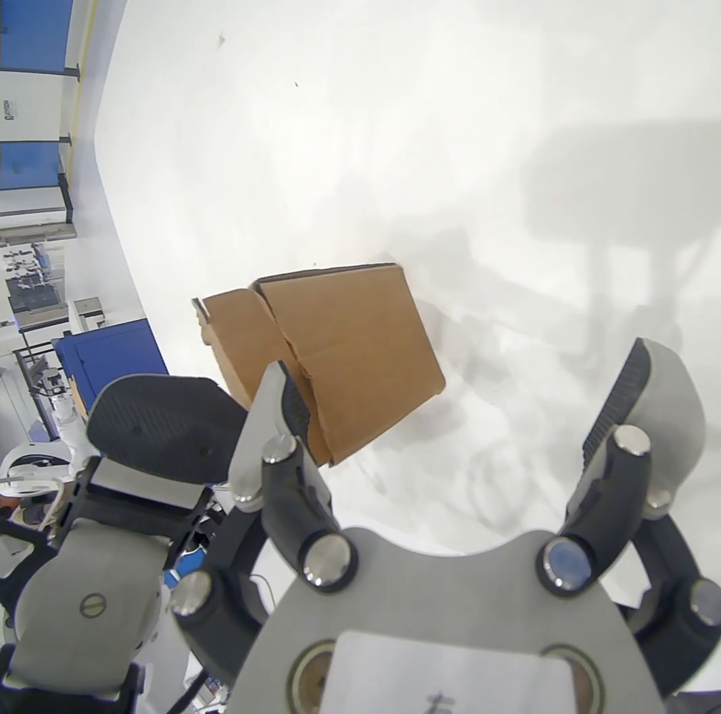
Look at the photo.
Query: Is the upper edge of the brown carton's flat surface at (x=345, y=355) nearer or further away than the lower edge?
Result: Further away.
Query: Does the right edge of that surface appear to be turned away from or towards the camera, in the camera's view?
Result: Away.
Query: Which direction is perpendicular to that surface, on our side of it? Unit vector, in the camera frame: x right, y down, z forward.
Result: x=0.54, y=-0.21, z=-0.82
